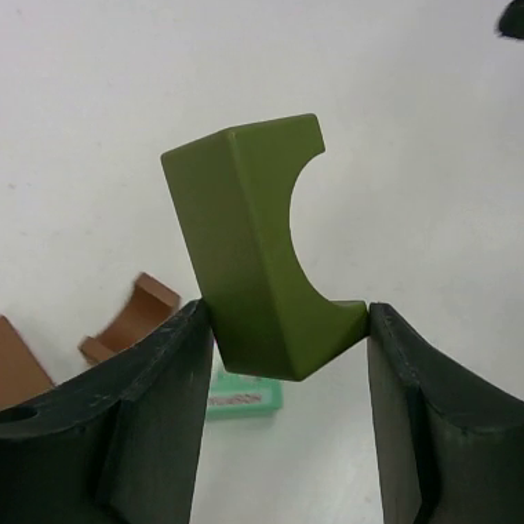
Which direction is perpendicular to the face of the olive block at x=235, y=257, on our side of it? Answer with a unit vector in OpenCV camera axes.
(-0.57, 0.25, -0.78)

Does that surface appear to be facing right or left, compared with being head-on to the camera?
left

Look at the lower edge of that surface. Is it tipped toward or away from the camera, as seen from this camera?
away from the camera

